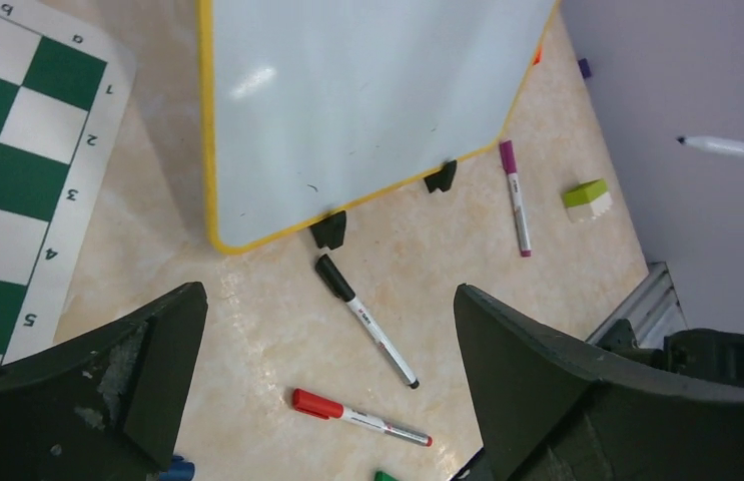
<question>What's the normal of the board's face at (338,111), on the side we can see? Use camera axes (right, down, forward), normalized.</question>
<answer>[0.70, 0.56, -0.44]</answer>
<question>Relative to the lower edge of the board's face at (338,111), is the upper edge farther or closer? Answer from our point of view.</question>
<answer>Closer.</answer>
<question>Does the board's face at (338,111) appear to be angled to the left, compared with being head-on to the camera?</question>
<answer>No.</answer>
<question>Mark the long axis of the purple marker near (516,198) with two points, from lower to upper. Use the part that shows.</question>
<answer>(527,256) and (505,141)</answer>
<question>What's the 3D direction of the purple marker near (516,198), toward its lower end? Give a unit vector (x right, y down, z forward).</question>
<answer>[0.15, 0.98, -0.10]</answer>
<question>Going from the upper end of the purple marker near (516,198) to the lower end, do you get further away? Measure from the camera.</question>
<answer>No.</answer>
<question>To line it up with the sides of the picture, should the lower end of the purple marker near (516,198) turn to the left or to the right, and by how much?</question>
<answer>Turn it left by 11°.</answer>
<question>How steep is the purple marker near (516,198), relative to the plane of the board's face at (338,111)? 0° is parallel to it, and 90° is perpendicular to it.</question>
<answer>44°.</answer>
